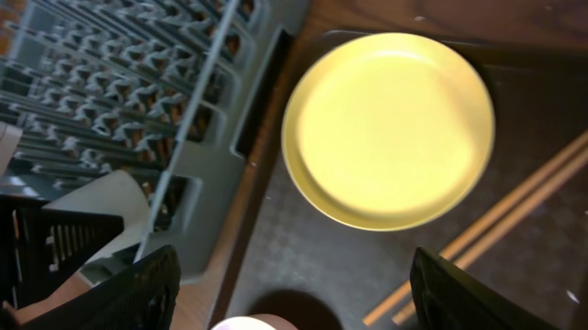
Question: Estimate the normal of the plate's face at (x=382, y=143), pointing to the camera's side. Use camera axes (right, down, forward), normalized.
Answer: [-0.40, -0.14, -0.91]

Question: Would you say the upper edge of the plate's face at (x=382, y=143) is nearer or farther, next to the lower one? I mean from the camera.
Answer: Farther.

